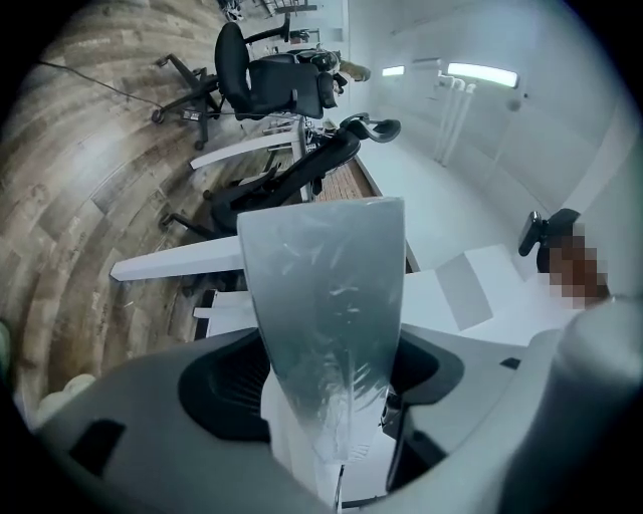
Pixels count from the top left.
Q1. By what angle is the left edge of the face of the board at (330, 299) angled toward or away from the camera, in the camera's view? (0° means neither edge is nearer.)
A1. Toward the camera by 5°

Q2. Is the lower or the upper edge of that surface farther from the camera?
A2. The lower edge

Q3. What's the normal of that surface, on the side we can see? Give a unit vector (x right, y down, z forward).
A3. (0.02, 0.14, -0.99)

